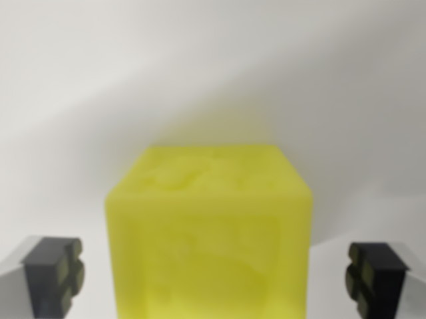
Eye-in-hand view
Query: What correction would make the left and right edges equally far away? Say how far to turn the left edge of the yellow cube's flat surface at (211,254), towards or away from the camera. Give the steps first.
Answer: Normal (right, down, forward): (0.01, 0.25, -0.97)
Result: turn it 1 deg away from the camera
